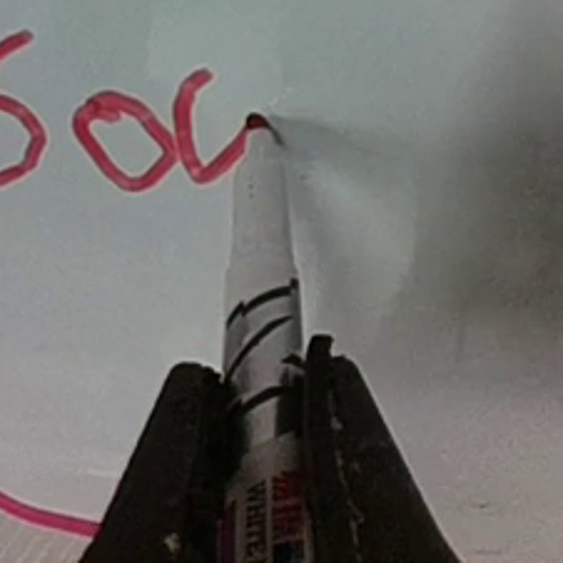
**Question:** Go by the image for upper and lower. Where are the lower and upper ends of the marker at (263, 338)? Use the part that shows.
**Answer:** (268, 562) and (259, 115)

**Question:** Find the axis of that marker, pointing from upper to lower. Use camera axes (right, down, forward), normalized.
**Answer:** x=0.03, y=0.63, z=-0.77

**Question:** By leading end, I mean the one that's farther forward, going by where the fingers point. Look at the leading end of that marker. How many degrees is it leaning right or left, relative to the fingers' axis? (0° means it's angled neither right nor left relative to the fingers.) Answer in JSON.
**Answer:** {"direction": "none", "degrees": 0}

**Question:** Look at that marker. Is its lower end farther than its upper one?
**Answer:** No.

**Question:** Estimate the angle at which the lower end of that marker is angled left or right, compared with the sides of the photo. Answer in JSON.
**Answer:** {"direction": "right", "degrees": 1}

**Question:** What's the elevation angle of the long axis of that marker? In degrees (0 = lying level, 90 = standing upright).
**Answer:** 31 degrees.

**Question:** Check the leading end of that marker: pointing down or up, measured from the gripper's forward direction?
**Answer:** Down.

